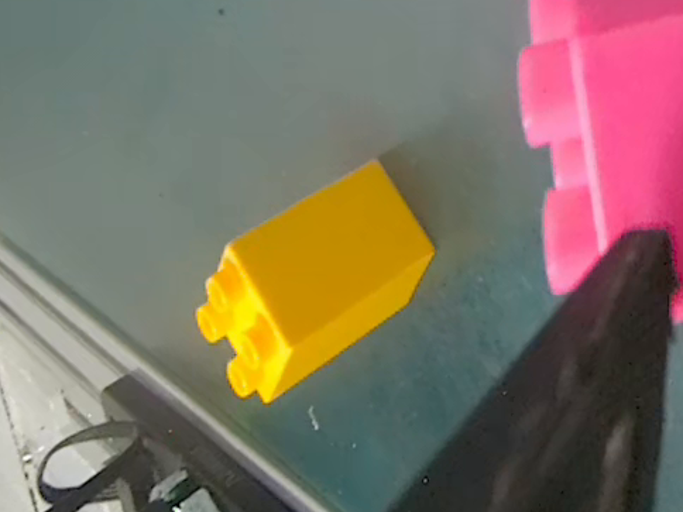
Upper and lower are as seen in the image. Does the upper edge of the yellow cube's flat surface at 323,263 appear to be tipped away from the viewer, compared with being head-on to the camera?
yep
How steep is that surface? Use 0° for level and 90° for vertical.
87°
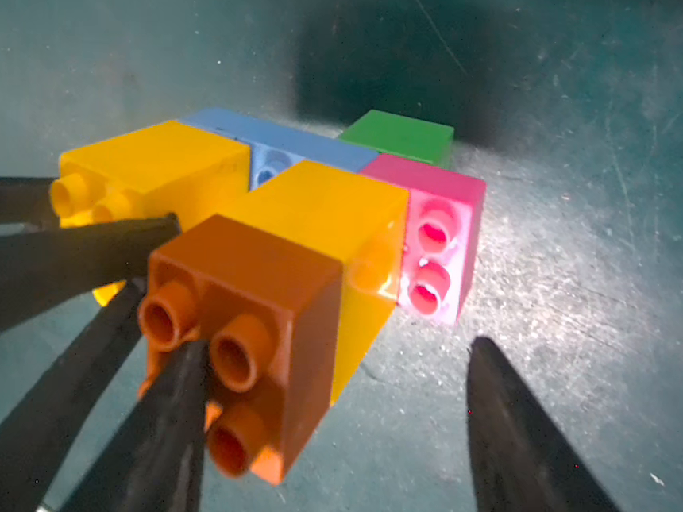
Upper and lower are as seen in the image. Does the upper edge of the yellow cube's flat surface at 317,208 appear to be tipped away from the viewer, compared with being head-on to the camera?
yep
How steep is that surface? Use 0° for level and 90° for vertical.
86°
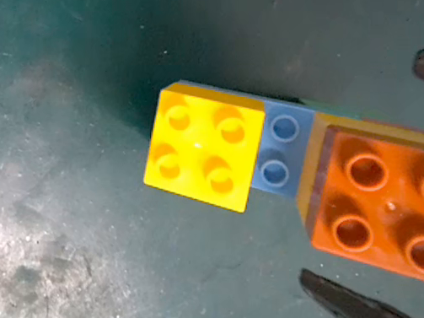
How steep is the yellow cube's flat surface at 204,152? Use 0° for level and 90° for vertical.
30°
